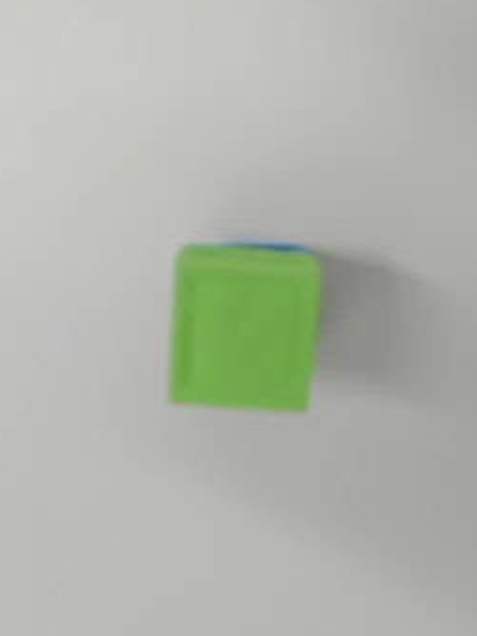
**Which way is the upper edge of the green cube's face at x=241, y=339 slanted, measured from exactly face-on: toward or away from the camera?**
toward

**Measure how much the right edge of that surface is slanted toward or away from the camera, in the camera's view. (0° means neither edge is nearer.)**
away by 1°

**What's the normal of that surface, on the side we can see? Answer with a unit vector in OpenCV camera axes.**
[0.02, 0.13, -0.99]

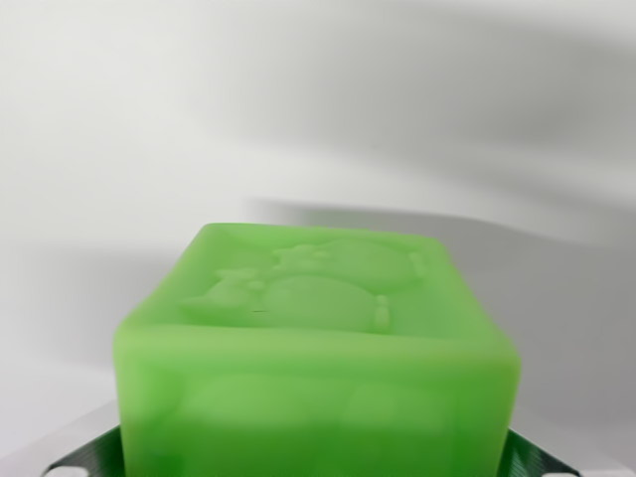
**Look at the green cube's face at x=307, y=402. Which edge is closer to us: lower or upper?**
upper

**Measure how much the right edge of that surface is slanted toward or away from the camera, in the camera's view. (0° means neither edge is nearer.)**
toward by 2°

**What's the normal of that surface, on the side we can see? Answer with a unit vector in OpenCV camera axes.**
[-0.02, 0.38, -0.92]

